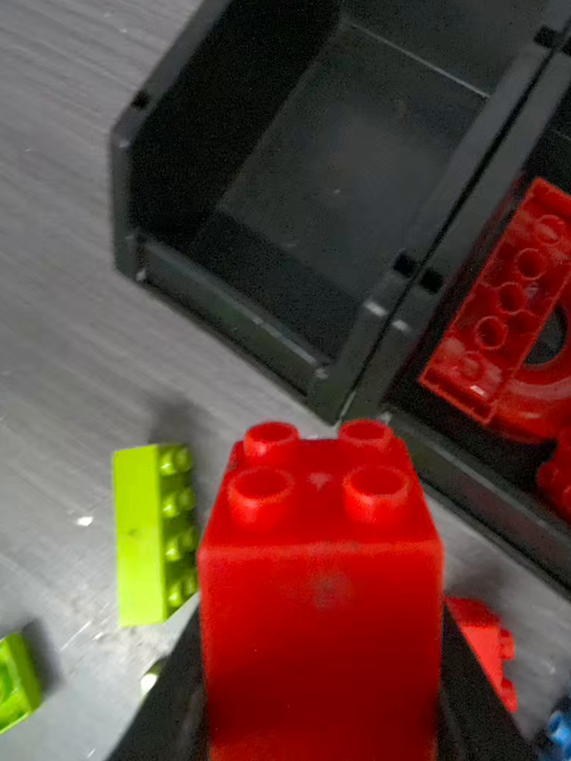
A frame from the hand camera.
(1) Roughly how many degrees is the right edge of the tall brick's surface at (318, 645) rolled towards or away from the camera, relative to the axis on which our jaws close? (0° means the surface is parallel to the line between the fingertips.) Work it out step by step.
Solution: Normal (right, down, forward): [-0.02, 0.24, -0.97]
Line between the fingertips: [1.00, 0.00, -0.07]
Result: Away from the camera by 3°.
